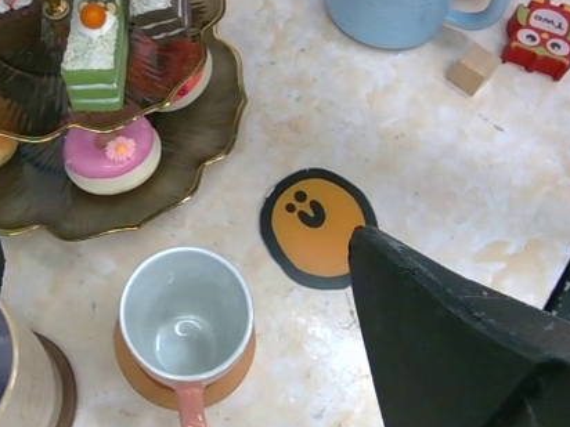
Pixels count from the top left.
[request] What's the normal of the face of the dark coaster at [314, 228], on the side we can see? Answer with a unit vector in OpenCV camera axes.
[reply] [0.13, -0.42, -0.90]
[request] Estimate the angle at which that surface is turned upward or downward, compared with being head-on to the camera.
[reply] up by 24 degrees
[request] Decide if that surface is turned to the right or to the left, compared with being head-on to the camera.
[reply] right
